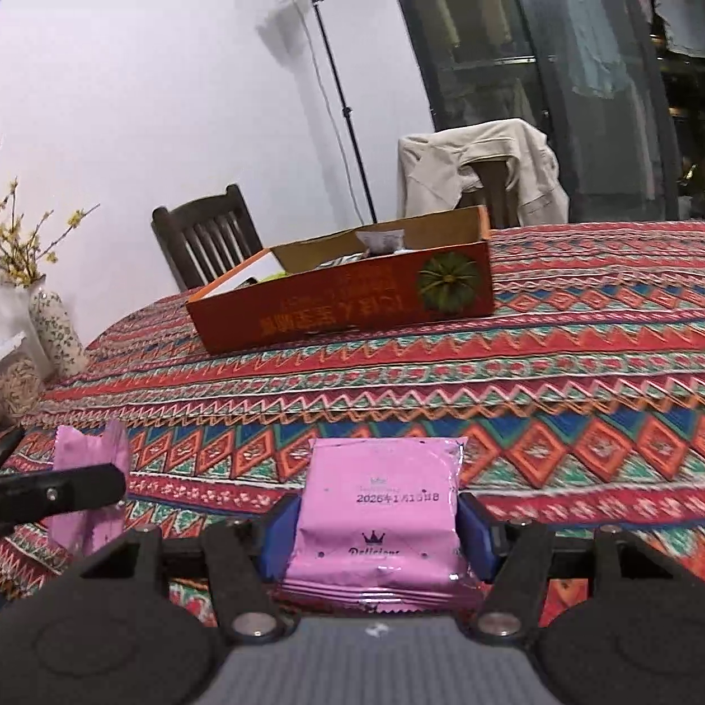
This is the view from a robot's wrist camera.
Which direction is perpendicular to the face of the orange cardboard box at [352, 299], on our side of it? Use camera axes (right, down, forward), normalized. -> [-0.24, 0.51, -0.83]
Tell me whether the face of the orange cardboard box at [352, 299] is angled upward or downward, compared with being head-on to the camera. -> downward
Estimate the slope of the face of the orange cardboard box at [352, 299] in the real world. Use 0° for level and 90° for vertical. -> 88 degrees
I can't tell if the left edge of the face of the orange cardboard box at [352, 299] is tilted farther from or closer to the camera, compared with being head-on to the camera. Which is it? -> farther from the camera
